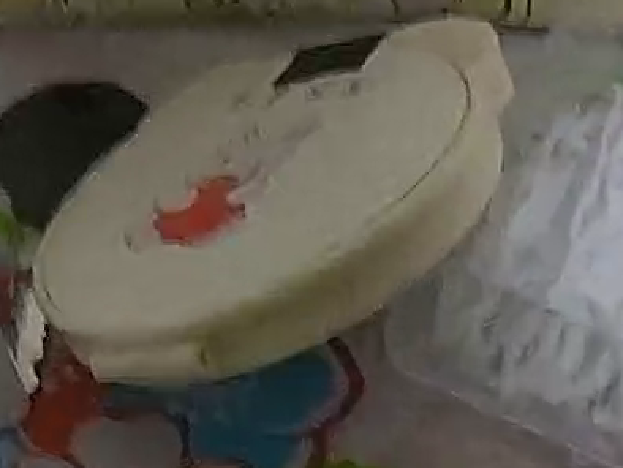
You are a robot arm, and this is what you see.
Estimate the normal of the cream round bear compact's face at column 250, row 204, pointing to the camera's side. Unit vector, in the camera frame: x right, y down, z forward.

(-0.37, -0.77, -0.52)

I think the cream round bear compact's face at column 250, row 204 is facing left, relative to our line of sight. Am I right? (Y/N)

Y

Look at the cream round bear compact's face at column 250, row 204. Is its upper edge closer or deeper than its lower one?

deeper

